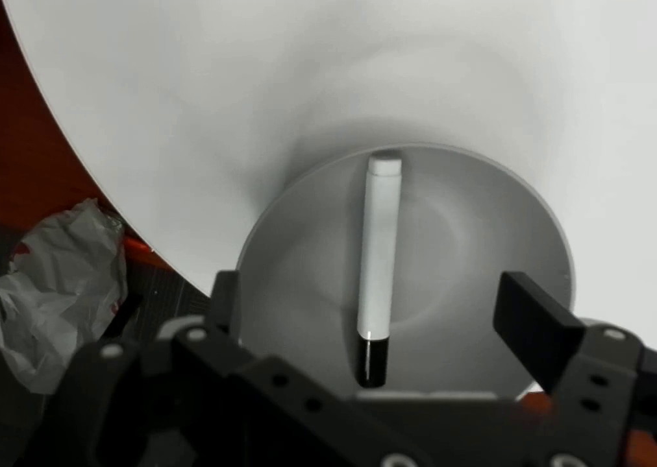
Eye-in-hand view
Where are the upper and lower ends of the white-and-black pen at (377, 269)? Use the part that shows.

(386, 154) and (368, 388)

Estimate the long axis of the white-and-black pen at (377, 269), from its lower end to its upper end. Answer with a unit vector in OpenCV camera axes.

(0.03, -0.94, -0.33)

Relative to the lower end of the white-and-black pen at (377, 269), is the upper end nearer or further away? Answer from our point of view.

Nearer.

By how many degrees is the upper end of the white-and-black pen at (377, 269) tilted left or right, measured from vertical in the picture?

4° right.

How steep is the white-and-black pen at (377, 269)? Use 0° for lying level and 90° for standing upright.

1°.

